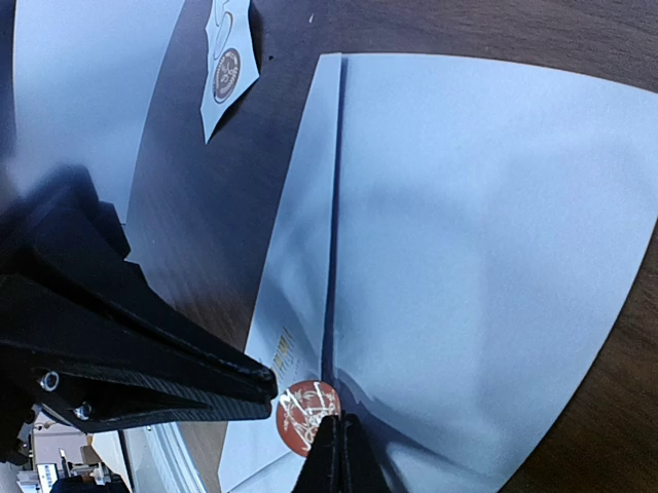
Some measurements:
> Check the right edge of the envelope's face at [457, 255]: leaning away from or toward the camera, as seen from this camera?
toward
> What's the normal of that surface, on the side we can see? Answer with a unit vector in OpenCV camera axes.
[-0.75, -0.06, -0.66]
